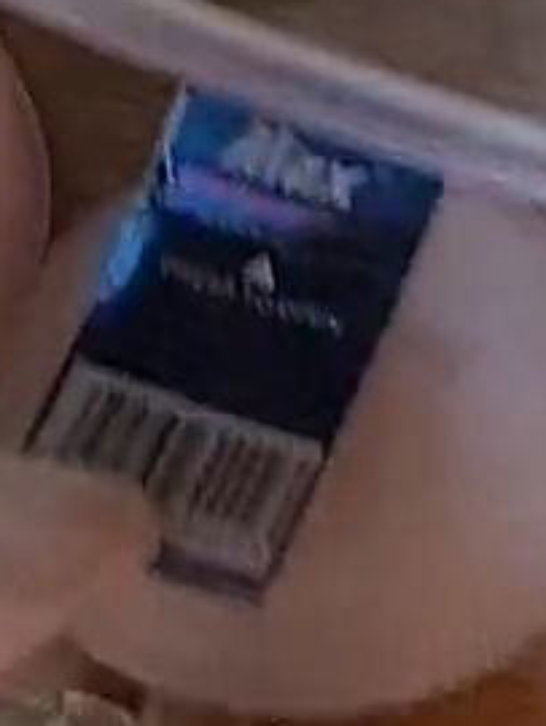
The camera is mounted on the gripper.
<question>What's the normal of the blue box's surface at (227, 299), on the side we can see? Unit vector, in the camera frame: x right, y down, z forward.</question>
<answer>[0.02, 0.07, -1.00]</answer>
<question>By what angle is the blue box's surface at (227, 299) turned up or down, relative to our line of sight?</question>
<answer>2° down.</answer>
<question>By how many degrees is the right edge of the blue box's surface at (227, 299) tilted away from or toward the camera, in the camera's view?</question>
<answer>0°.</answer>
